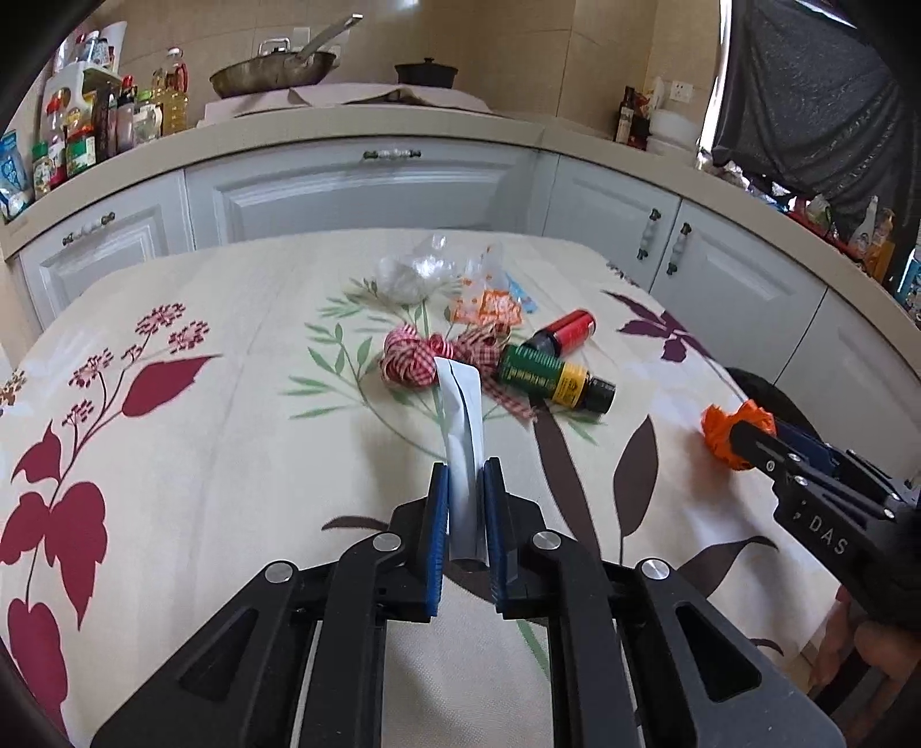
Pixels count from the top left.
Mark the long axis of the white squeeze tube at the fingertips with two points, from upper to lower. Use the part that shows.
(459, 356) and (469, 563)
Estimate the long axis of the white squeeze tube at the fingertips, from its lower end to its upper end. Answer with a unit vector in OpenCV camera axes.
[-0.03, -0.72, 0.69]
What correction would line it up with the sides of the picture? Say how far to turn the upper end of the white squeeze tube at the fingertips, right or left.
turn it right by 3 degrees
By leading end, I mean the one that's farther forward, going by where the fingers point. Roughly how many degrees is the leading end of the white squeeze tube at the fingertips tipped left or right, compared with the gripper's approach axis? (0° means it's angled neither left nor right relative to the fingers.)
left by 3 degrees
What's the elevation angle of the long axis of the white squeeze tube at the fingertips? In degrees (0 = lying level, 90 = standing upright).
6 degrees
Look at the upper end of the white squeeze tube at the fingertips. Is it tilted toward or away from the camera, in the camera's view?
away
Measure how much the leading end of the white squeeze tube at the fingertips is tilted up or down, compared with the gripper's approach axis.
up by 33 degrees
